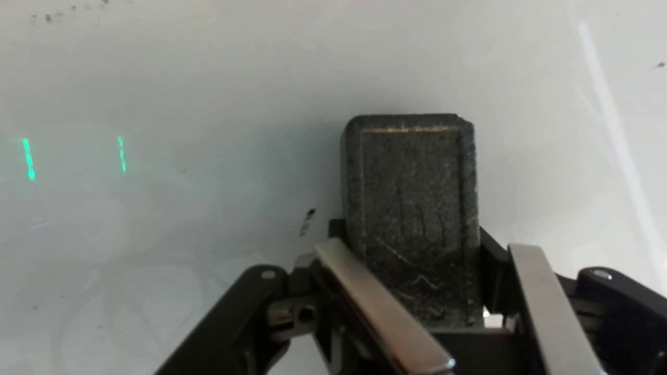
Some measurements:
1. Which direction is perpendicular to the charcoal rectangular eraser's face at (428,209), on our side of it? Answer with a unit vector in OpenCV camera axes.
[0.04, -0.08, -1.00]
